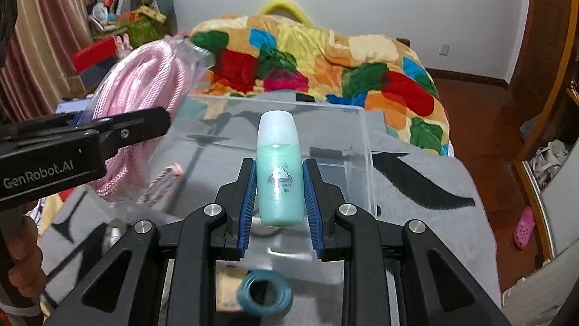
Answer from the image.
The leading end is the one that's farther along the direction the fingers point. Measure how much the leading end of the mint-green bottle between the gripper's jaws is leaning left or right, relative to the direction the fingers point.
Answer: Left by 3 degrees
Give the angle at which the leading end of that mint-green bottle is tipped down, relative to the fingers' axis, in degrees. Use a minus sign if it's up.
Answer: -36
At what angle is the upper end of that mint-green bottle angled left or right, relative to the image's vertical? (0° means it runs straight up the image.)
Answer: Left by 3 degrees
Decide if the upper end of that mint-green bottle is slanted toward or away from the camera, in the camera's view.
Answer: Away
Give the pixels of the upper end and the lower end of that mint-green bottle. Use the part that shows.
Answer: (276, 110) and (282, 226)
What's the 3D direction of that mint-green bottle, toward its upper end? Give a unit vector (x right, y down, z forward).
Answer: x=-0.07, y=-0.90, z=0.43
